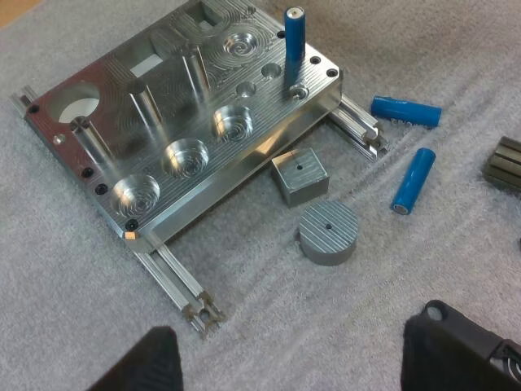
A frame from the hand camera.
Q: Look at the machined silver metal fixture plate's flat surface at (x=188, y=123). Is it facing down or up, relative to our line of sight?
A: Up
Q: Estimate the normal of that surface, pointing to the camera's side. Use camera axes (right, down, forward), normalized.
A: [-0.09, -0.47, -0.88]
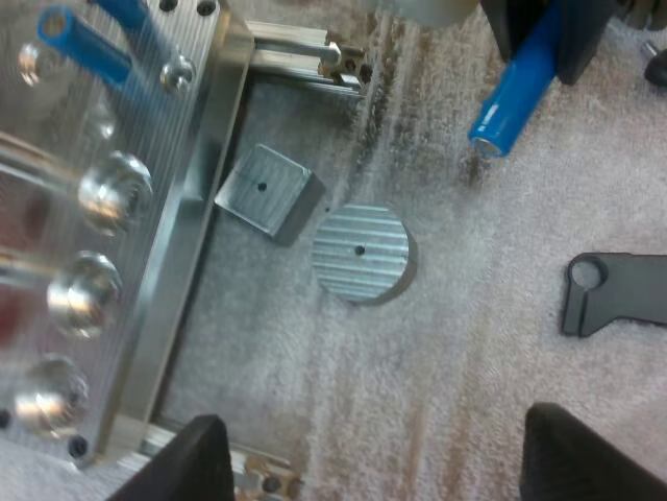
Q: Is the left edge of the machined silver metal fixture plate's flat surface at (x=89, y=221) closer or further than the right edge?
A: Further
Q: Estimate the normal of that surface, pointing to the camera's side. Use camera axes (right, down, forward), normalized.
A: [-0.25, -0.17, -0.95]
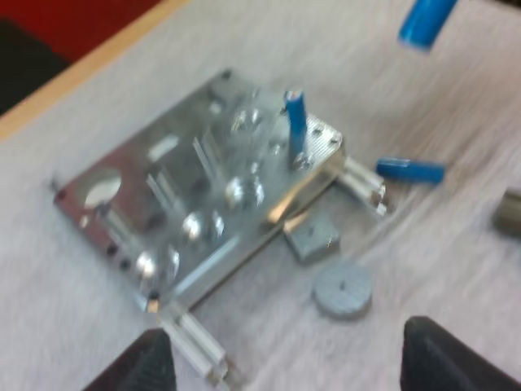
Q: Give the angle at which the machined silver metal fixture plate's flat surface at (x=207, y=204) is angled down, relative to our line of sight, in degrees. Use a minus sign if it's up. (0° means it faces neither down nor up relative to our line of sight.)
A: -34
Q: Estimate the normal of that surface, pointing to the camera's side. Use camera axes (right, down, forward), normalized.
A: [-0.17, -0.56, -0.81]
